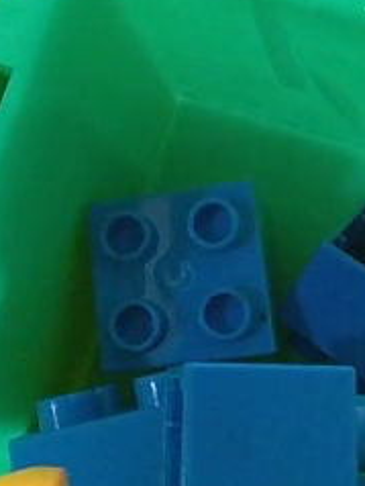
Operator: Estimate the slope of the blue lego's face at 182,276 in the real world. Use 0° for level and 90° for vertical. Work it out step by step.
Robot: Normal (right, down, forward): (-0.19, -0.14, -0.97)
Up: (-0.18, -0.14, -0.97)
Result: 0°
